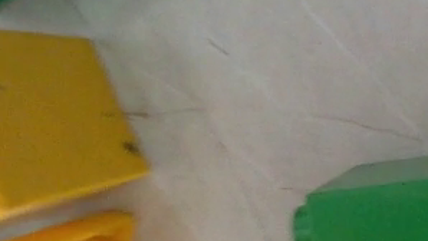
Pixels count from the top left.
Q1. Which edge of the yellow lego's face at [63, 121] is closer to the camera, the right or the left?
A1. The left edge.

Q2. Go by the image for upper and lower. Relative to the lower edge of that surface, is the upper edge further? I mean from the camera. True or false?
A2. True.

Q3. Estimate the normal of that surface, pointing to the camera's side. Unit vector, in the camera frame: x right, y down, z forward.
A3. [0.80, -0.38, -0.45]

